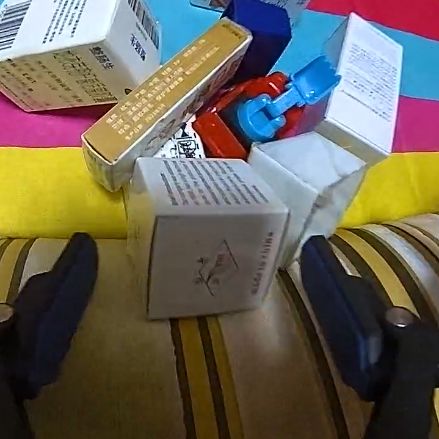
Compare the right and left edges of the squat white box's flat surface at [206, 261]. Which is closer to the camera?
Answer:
Left
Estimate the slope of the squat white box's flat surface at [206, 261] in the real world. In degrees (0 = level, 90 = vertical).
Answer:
39°
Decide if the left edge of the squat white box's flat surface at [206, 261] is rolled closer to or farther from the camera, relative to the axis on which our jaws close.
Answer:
Closer
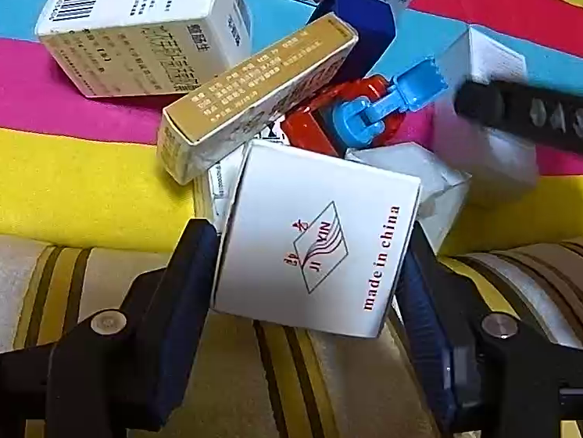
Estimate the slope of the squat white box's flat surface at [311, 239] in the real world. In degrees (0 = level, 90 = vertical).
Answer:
30°
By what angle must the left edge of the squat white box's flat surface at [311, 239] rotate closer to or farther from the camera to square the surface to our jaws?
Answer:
Turn it 1° farther from the camera
